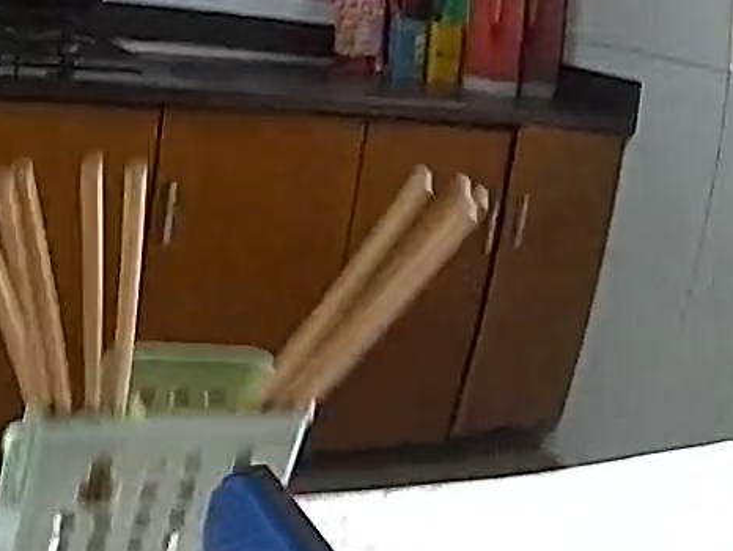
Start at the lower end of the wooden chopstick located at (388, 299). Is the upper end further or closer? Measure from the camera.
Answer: Closer.
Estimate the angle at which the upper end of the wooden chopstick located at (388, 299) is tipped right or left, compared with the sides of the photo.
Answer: 40 degrees right.
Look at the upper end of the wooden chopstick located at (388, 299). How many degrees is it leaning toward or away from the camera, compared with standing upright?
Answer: 7 degrees away.
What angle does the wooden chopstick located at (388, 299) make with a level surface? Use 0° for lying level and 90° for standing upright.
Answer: 61 degrees.
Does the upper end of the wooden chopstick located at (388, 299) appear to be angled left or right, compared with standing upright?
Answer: Right.
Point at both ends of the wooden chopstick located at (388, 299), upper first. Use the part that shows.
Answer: (477, 185) and (292, 407)
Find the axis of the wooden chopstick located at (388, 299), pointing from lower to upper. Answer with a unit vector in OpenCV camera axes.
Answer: x=0.65, y=-0.74, z=-0.14
